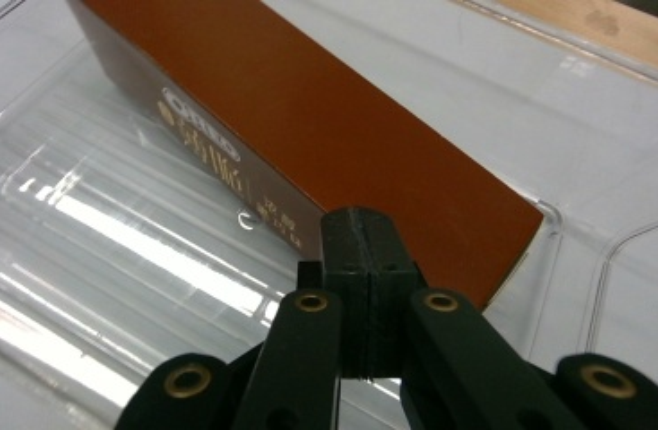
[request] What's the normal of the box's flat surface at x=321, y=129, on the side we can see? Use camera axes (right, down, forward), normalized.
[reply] x=0.09, y=-0.36, z=-0.93
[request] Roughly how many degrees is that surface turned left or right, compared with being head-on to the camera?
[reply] 5° right.
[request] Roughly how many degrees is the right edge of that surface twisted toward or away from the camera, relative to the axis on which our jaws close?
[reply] 3° away from the camera.
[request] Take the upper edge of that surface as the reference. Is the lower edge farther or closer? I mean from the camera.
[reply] Closer.
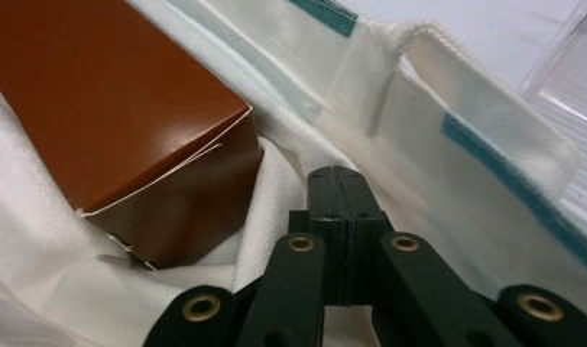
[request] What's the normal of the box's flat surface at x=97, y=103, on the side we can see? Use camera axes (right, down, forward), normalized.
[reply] x=-0.02, y=-0.54, z=-0.84
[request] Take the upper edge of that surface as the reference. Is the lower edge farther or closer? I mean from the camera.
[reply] Closer.
